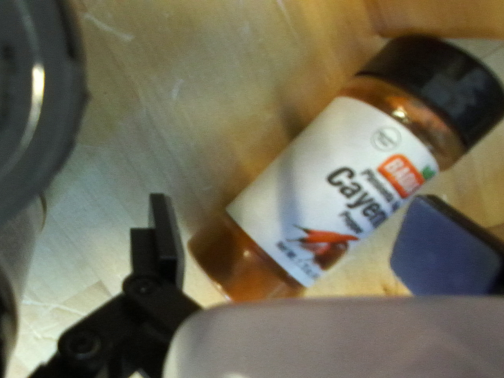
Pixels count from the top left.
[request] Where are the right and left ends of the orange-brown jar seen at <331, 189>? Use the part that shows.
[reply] <473, 58> and <222, 289>
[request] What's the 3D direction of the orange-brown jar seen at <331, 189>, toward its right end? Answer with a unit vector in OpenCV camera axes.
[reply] (0.70, -0.71, 0.05)
